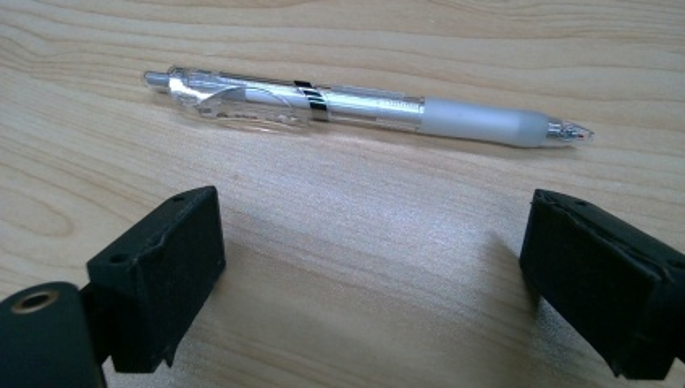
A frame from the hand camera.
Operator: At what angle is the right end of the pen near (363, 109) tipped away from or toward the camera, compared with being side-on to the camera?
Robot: 4 degrees toward
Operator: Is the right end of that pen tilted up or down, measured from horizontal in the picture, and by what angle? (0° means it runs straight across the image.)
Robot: 6 degrees down
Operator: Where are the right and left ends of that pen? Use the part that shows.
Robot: (592, 135) and (144, 86)
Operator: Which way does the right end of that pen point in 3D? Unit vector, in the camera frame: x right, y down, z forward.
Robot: x=0.99, y=0.13, z=-0.08
